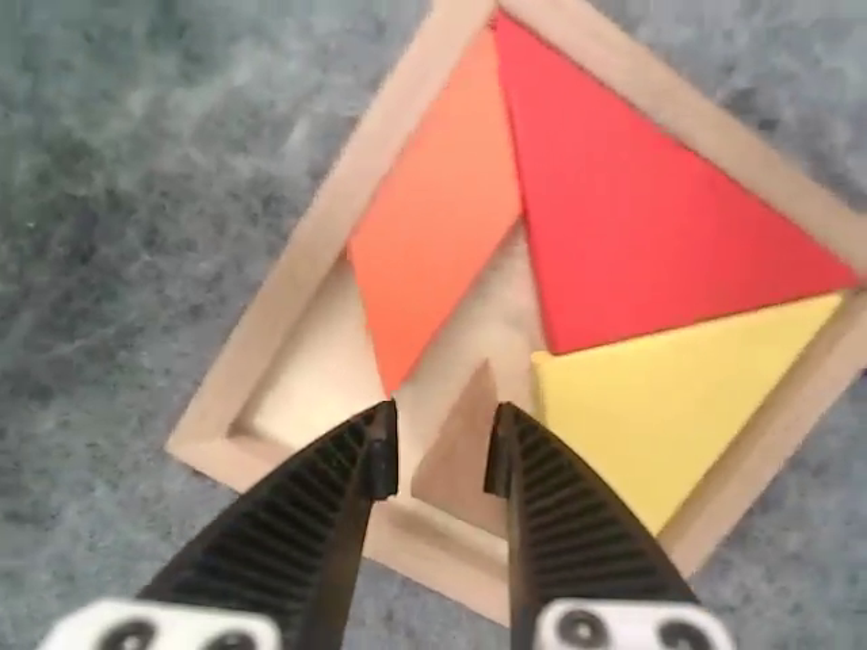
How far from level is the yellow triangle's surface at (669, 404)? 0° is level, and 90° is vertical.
1°
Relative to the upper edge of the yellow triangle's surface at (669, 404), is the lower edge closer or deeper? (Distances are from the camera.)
deeper
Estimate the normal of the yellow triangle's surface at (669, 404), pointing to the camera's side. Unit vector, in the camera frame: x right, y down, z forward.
x=0.05, y=0.24, z=-0.97
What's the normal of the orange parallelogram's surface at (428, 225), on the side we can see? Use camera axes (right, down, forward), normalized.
x=-0.03, y=0.19, z=-0.98
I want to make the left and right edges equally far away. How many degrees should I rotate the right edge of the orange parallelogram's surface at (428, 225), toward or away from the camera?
turn it 2° away from the camera
